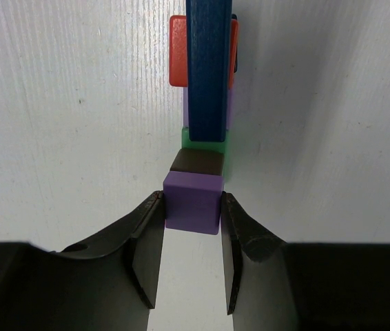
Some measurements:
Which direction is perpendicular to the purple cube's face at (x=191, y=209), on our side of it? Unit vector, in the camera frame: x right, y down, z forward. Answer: x=-0.17, y=0.47, z=-0.87
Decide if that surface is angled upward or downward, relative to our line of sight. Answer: down
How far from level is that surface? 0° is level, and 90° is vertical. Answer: 5°
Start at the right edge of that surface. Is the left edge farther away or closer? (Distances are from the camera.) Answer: farther away
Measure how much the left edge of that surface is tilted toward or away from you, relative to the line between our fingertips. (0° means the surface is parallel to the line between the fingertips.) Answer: away by 8°
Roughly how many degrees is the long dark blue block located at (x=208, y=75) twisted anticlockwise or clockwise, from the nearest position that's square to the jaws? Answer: clockwise by 2°
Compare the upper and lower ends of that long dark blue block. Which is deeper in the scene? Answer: lower
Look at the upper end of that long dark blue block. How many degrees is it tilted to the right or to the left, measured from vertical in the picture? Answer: right by 2°
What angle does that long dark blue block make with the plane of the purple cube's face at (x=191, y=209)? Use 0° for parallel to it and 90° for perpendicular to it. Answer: 1°
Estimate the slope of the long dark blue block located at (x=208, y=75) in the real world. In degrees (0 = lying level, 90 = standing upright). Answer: 1°
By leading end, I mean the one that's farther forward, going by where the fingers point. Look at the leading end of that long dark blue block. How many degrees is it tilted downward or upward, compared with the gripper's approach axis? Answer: up by 67°
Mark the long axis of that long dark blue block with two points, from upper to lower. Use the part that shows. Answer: (x=211, y=0) and (x=206, y=141)
